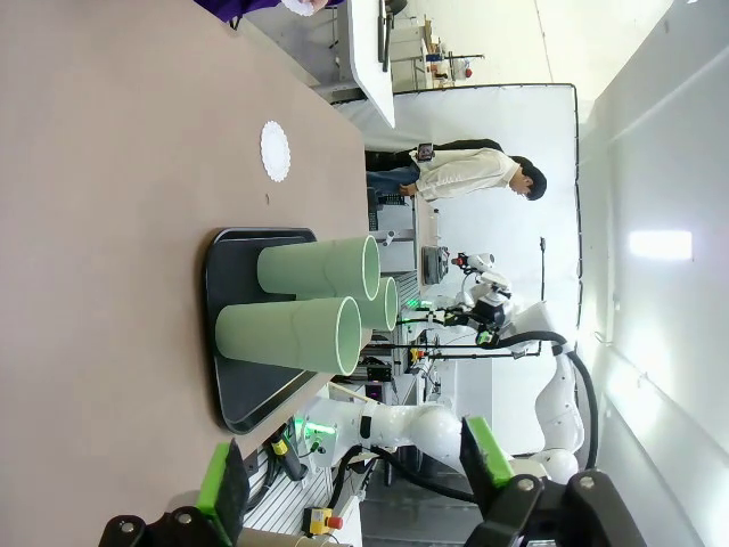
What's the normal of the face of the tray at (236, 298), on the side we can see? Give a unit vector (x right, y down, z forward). [0.97, 0.02, -0.24]
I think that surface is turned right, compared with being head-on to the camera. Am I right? yes
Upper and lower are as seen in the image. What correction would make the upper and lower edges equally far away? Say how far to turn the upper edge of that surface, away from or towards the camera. turn it away from the camera by 4°
